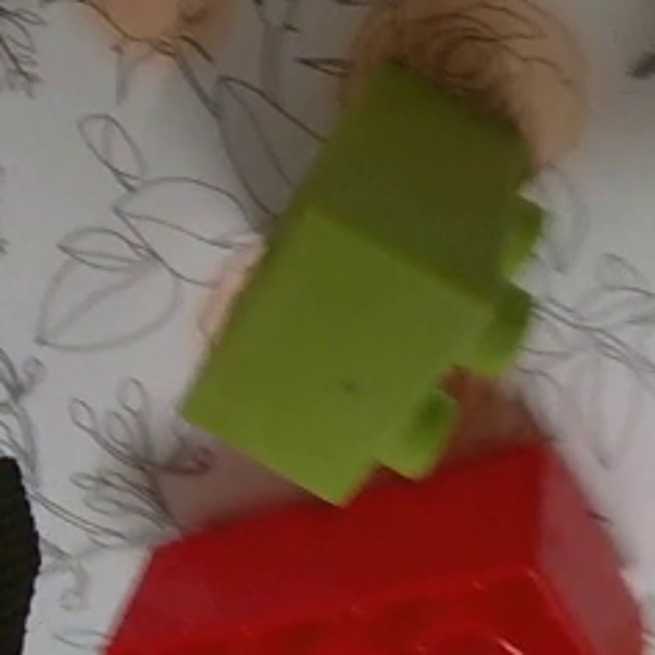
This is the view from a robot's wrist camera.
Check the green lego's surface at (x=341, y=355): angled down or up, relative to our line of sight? down
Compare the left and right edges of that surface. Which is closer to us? the right edge
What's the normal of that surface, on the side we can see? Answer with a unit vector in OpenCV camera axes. [-0.24, 0.58, -0.78]
